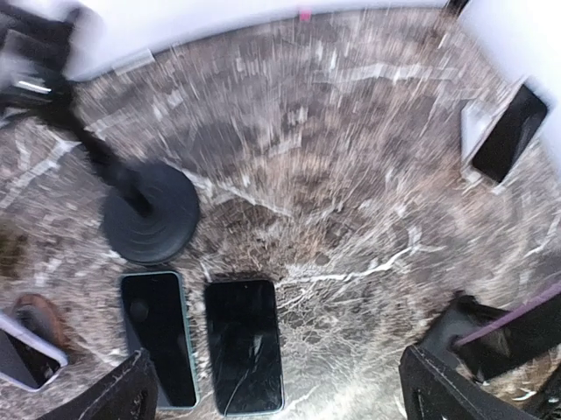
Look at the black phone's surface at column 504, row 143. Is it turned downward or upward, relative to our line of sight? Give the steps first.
Normal (right, down, forward): (-0.15, 0.61, -0.78)
Result: Down.
